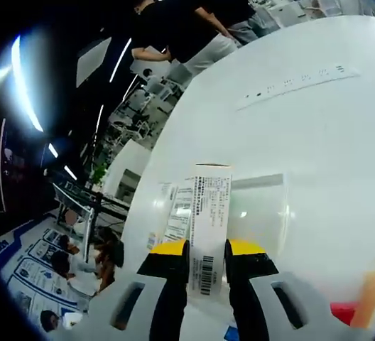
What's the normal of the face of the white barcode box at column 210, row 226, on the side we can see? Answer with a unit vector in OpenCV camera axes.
[-0.21, -0.13, -0.97]
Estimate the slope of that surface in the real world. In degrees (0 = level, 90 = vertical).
46 degrees.
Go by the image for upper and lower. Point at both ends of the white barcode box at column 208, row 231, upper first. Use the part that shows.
column 212, row 164 and column 203, row 297
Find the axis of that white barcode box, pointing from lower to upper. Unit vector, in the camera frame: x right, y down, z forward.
[0.08, -0.99, 0.11]
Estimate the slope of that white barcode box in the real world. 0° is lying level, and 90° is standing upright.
20 degrees.
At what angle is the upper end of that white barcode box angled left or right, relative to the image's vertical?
Right by 4 degrees.
